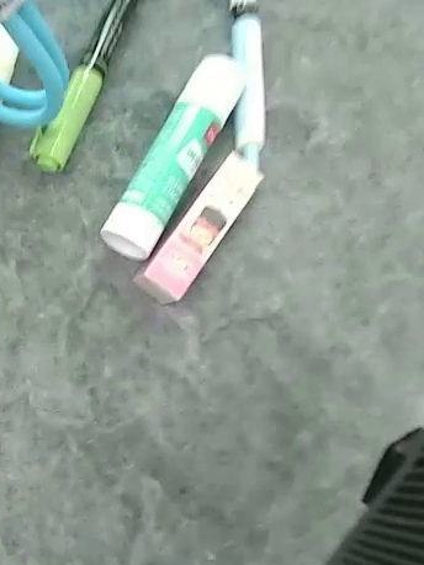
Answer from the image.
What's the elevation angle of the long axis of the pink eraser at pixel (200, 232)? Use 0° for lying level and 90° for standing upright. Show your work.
Ends: upper (249, 162); lower (153, 297)
Axis, lower to upper (right, down, forward): (0.52, -0.79, 0.32)
Up: (0.41, -0.15, -0.90)
Result: 3°

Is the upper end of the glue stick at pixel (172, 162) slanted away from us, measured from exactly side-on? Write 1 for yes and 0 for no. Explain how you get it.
Ends: upper (229, 56); lower (121, 254)
Axis, lower to upper (right, down, forward): (0.40, -0.84, 0.36)
Result: 1

